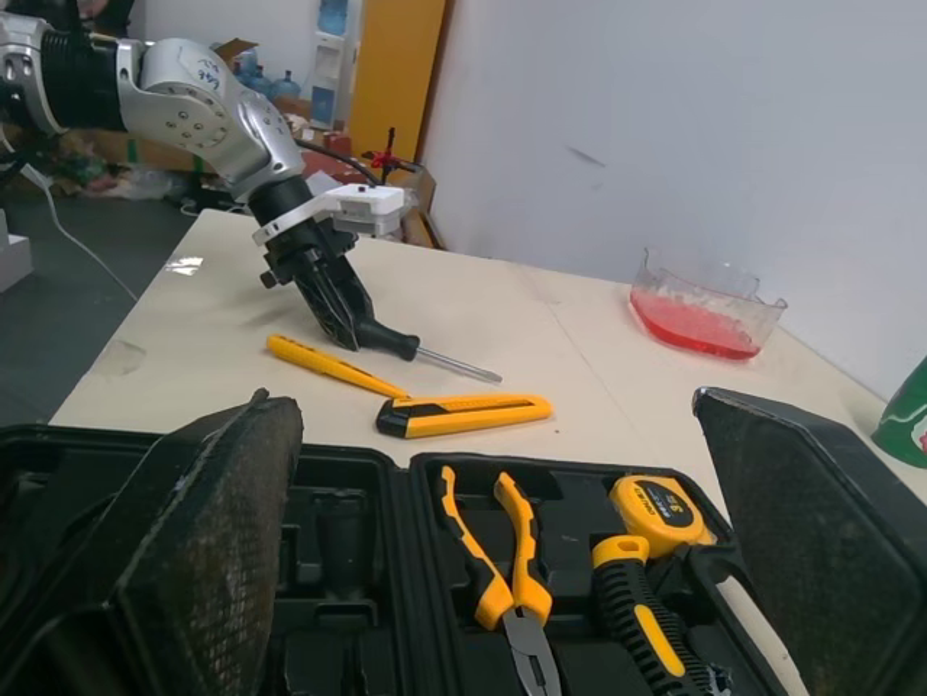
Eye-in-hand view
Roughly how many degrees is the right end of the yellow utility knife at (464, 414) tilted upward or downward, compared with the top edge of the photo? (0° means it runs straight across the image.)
6° upward
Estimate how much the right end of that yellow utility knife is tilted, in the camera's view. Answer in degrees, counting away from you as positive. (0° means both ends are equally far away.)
35
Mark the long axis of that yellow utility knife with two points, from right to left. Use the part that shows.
(552, 404) and (377, 423)
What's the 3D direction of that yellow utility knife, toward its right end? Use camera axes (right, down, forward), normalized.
x=0.82, y=-0.02, z=0.57
